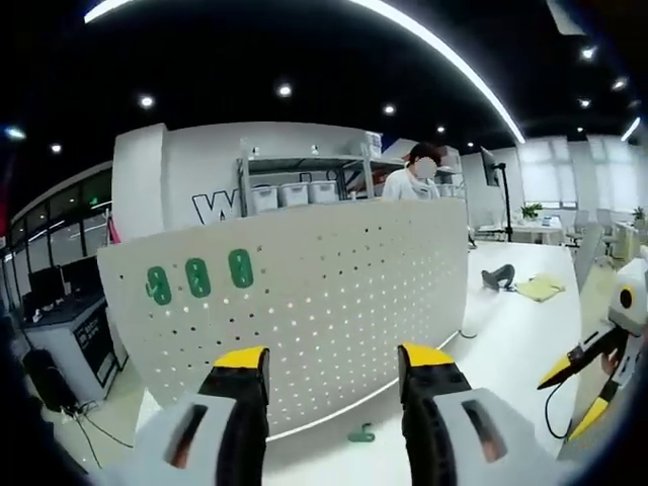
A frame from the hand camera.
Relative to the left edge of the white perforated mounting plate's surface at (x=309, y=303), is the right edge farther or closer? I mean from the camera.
farther
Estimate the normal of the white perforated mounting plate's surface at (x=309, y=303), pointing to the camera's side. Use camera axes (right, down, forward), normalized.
(0.45, 0.06, -0.89)
